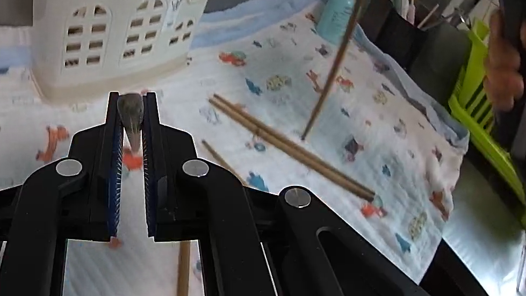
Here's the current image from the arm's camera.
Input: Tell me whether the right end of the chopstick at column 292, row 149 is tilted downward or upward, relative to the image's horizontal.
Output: down
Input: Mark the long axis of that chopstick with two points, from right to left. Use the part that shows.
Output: column 373, row 199 and column 210, row 96
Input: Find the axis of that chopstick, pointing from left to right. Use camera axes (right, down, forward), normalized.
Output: (0.83, 0.55, 0.00)
